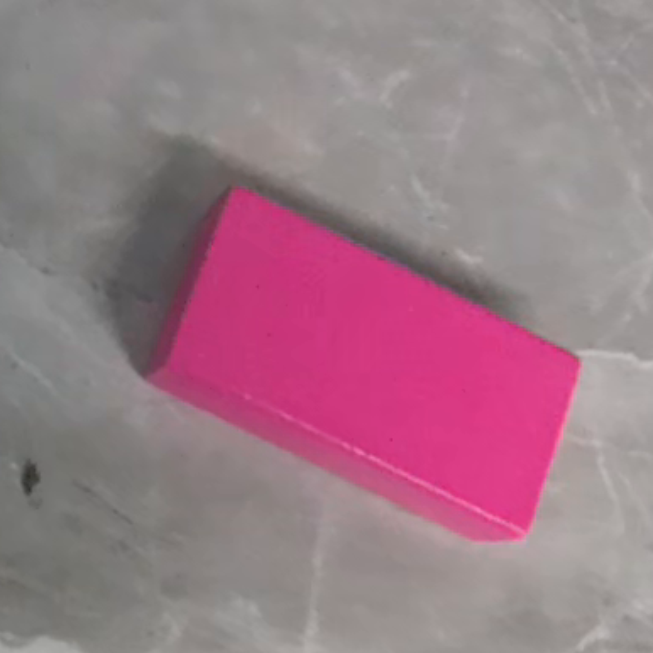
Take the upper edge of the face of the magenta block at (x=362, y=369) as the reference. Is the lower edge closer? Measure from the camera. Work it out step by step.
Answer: Normal (right, down, forward): x=0.32, y=-0.18, z=-0.93
Result: yes
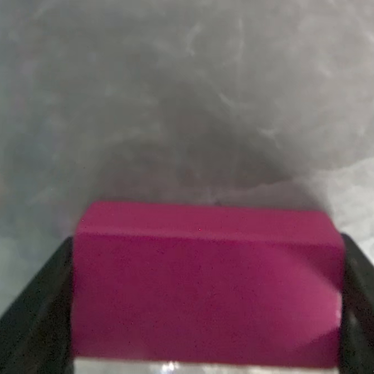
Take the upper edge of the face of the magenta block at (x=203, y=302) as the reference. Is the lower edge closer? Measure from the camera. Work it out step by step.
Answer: Normal (right, down, forward): x=-0.06, y=0.32, z=-0.95
Result: no
